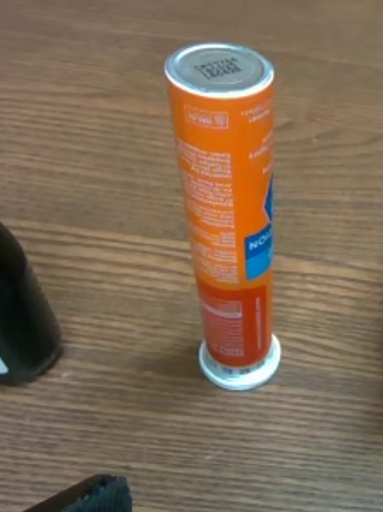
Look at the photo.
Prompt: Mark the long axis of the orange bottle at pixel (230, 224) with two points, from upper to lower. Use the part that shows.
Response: (216, 43) and (243, 389)

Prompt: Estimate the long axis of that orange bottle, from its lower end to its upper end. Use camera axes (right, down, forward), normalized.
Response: (-0.10, -0.68, -0.73)

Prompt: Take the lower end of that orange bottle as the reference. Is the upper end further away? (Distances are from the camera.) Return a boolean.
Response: false

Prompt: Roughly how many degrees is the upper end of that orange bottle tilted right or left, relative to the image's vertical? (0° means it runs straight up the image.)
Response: 4 degrees left

